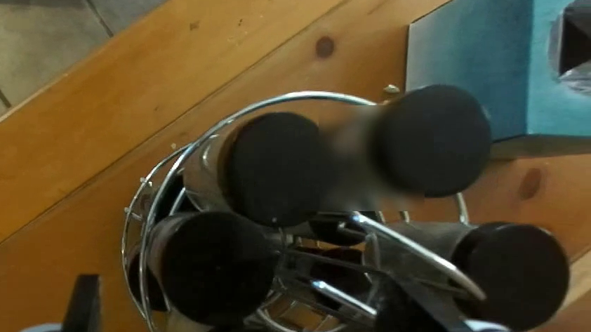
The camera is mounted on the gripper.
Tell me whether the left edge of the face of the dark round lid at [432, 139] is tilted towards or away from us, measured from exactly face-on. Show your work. Normal (right, down, forward): x=0.30, y=-0.09, z=-0.95
Result: towards us
